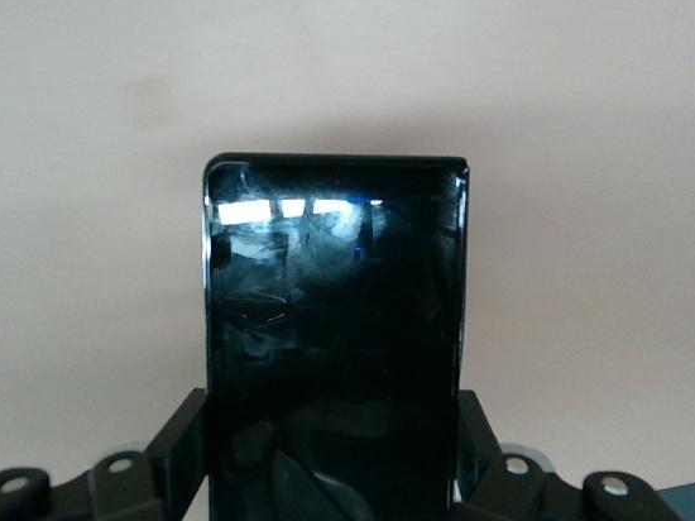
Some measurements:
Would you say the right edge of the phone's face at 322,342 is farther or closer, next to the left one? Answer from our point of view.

Closer.

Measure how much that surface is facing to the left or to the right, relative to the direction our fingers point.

Left by 3°.

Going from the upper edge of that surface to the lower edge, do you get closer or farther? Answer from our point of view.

Farther.

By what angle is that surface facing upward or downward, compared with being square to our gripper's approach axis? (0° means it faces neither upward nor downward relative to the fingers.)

Down by 1°.

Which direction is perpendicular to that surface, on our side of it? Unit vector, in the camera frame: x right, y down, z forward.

(-0.08, 0.18, -0.98)

